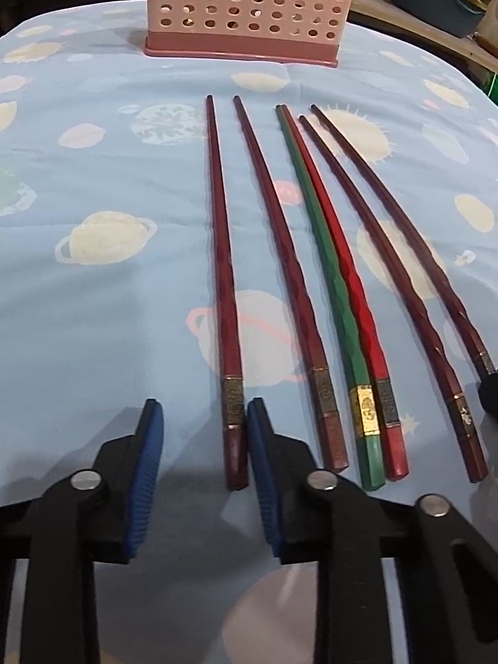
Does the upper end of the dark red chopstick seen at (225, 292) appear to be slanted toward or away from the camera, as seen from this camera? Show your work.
Ends: upper (209, 96); lower (237, 490)
Axis, lower to upper (right, down, forward): (-0.09, -0.90, 0.43)
Result: Away
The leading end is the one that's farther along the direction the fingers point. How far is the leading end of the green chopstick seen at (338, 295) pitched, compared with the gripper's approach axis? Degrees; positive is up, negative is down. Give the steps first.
Ends: upper (277, 106); lower (374, 490)
Axis, lower to upper (right, down, forward): (-0.09, -0.89, 0.44)
Fingers: (-0.13, -0.32, 0.94)
Result: 44
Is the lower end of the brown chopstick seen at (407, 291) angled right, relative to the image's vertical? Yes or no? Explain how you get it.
Ends: lower (479, 480); upper (300, 117)
Result: Yes
